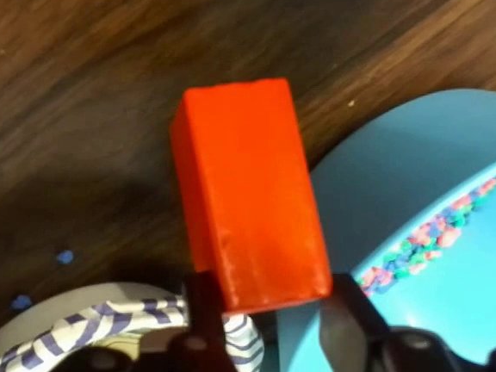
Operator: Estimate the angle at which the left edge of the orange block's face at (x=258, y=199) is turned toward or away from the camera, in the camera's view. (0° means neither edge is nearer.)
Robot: 18° toward the camera
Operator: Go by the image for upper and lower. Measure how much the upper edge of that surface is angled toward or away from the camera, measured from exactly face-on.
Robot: 20° away from the camera
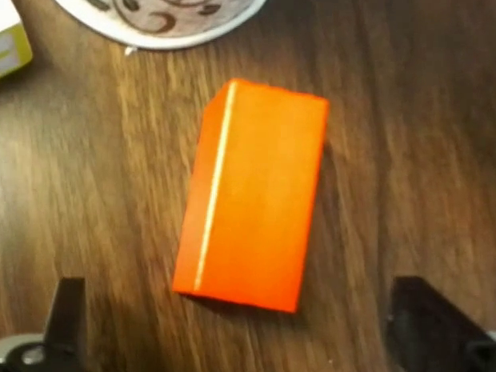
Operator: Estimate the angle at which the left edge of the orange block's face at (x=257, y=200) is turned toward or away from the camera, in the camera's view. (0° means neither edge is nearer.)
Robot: 20° toward the camera
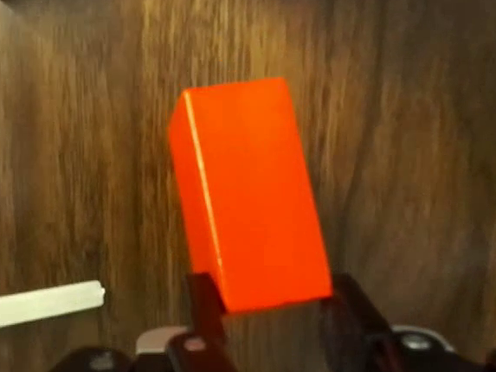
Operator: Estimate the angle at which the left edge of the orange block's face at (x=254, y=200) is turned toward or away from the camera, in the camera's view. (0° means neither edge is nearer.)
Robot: 17° toward the camera
